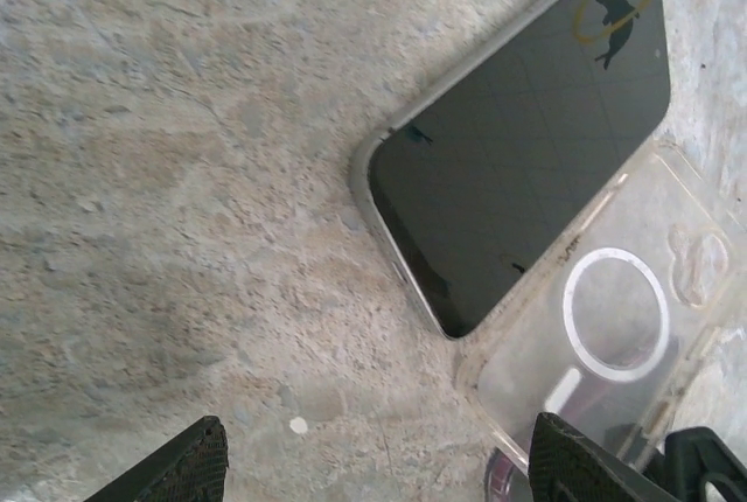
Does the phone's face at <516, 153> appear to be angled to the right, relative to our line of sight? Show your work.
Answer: Normal (right, down, forward): [0.59, 0.19, -0.79]
Result: yes
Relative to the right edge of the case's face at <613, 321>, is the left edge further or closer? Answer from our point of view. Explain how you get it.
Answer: Normal (right, down, forward): [0.60, 0.17, -0.78]
Result: closer
